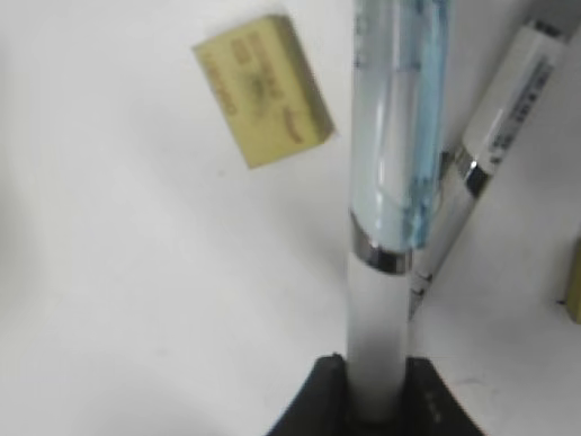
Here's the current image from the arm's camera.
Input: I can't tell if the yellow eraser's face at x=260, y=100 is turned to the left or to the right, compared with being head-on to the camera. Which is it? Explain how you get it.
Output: Normal (right, down, forward): x=-0.23, y=0.38, z=-0.90
Result: to the left
